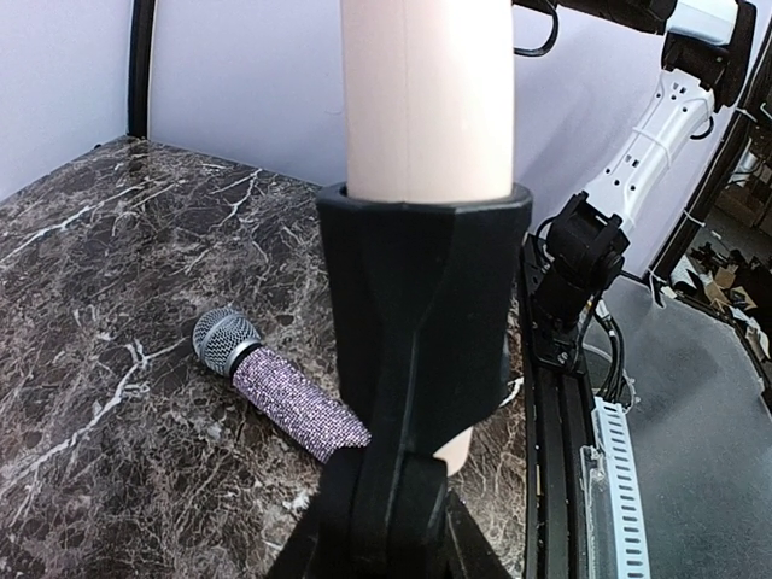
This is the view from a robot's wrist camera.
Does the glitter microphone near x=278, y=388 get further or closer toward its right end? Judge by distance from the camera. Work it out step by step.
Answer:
Ends: right x=358, y=456; left x=201, y=316
Axis, left to right (right, down, forward): (0.79, 0.55, -0.27)
Result: closer
